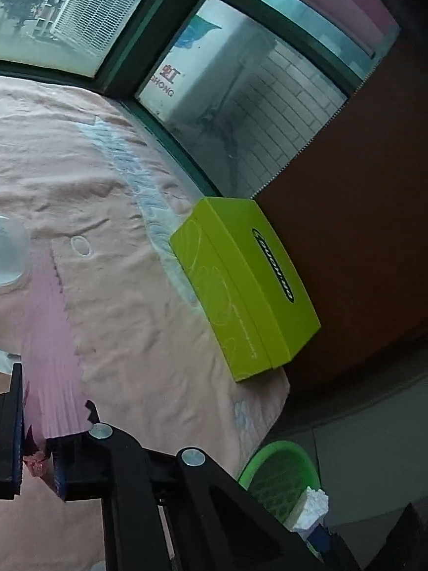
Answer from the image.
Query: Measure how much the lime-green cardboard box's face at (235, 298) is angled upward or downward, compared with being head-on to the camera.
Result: 12 degrees down.
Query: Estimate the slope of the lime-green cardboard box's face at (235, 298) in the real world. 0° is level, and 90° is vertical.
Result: 84 degrees.
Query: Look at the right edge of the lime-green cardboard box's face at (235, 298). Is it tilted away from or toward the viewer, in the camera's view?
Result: Toward.
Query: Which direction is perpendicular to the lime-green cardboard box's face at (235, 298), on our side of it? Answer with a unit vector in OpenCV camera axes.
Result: [-0.56, 0.16, -0.81]
